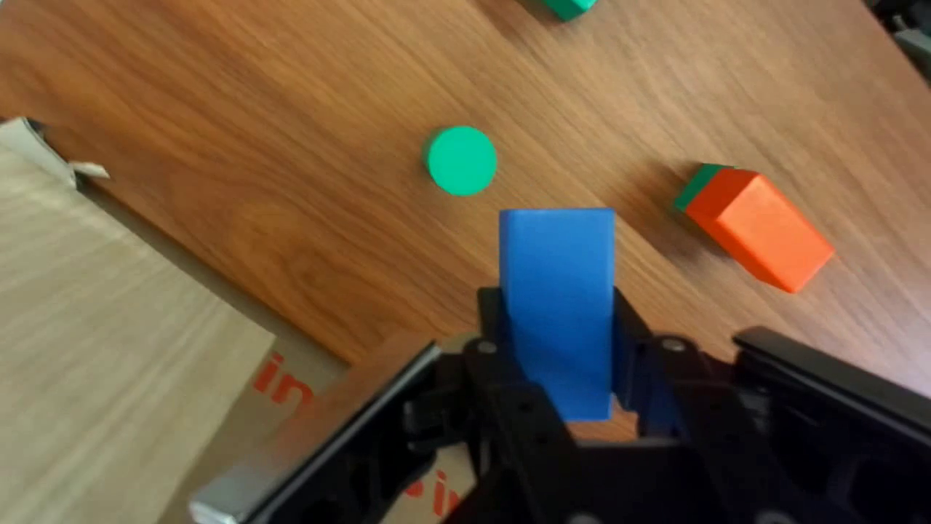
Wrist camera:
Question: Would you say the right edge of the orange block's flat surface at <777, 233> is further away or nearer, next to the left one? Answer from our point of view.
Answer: further away

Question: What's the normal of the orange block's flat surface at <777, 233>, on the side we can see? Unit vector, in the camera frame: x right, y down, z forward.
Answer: [0.09, 0.24, -0.97]

